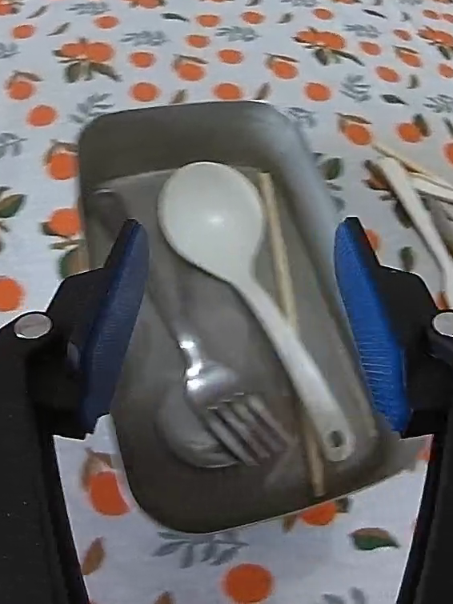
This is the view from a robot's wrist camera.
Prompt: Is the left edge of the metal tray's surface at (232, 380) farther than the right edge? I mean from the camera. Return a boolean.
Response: False

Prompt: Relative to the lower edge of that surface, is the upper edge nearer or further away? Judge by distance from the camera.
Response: Further away

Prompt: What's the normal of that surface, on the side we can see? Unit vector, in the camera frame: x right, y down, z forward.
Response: x=0.13, y=-0.40, z=-0.91

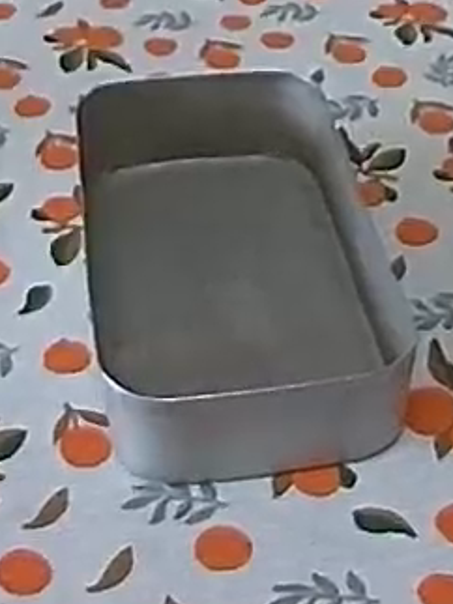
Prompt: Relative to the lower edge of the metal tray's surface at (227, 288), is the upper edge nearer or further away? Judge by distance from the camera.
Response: Further away

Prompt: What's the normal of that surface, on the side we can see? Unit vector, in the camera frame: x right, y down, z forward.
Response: x=0.00, y=-0.70, z=-0.72

